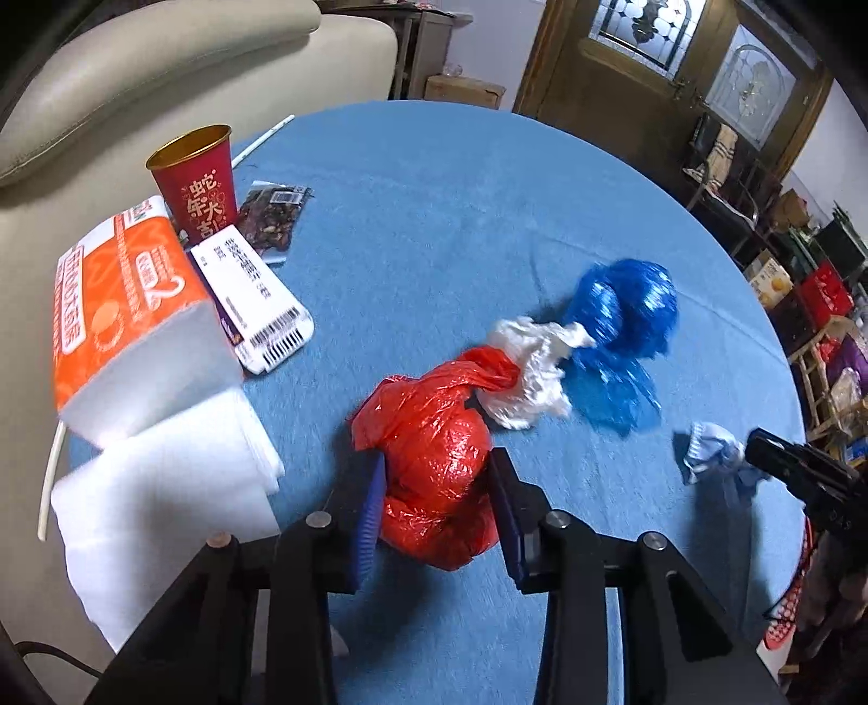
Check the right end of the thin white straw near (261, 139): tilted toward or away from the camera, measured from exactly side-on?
Away
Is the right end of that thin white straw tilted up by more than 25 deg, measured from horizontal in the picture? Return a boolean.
True
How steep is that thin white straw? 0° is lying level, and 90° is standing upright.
0 deg
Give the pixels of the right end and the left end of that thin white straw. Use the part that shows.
(294, 115) and (230, 166)
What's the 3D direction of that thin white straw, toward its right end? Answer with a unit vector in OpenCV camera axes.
(0.09, -0.83, 0.55)
